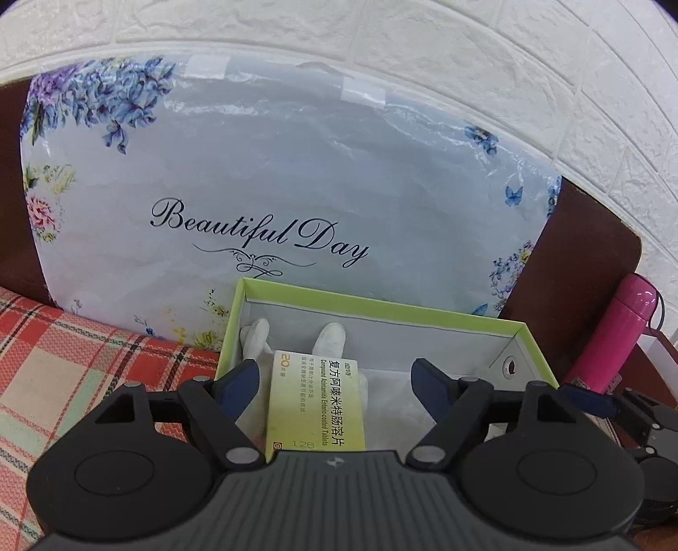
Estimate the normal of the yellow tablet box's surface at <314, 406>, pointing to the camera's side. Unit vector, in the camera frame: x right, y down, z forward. x=0.26, y=-0.75, z=-0.61
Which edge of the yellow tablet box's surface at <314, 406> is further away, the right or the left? Right
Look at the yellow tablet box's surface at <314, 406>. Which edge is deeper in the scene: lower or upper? Upper
